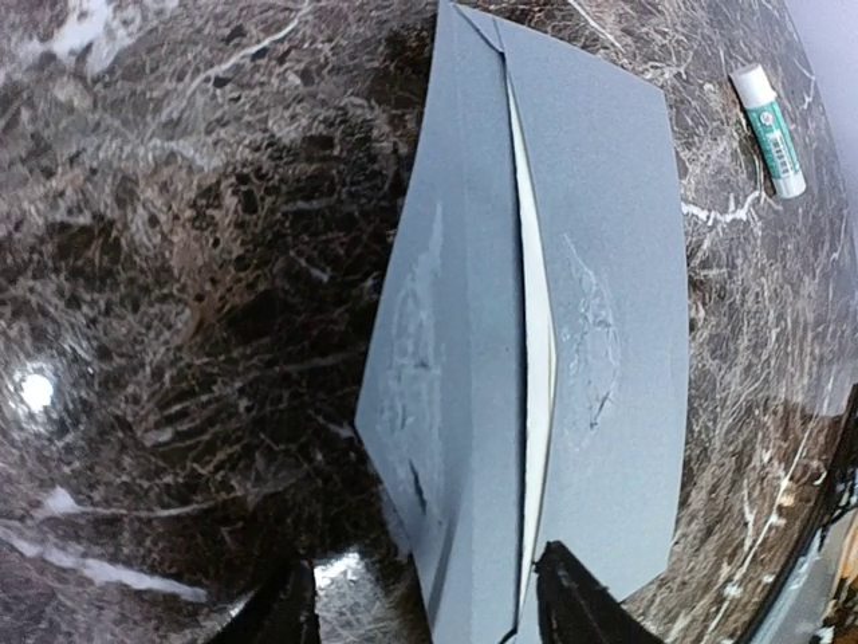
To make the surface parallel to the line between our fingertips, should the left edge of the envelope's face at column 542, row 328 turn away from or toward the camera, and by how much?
Turn it 26 degrees away from the camera

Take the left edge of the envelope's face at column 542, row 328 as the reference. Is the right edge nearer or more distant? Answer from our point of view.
More distant

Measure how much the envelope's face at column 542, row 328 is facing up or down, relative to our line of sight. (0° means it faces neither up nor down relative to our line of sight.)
1 degree down

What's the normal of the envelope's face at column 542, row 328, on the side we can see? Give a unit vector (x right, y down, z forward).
[0.45, 0.00, -0.89]

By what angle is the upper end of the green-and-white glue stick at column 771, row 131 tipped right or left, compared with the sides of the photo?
21 degrees left

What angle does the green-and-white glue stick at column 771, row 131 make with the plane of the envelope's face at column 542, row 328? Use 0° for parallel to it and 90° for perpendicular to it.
1 degree

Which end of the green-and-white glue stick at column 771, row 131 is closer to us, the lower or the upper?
Upper

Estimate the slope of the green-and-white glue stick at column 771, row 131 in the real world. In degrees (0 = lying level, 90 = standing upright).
0 degrees

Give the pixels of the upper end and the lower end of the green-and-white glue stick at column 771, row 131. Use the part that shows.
column 744, row 67 and column 793, row 197

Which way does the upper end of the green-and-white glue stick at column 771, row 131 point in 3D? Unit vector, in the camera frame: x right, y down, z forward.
[-0.55, -0.77, -0.30]

